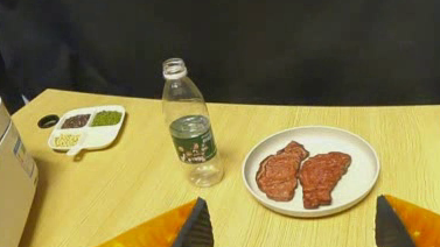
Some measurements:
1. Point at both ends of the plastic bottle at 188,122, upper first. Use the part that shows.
171,58 and 208,186
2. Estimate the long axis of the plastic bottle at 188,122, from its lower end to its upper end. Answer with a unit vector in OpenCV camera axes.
x=-0.19, y=-0.89, z=-0.42
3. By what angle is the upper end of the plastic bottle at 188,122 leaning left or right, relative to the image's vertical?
left by 16°
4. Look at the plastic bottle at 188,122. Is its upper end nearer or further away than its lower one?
nearer
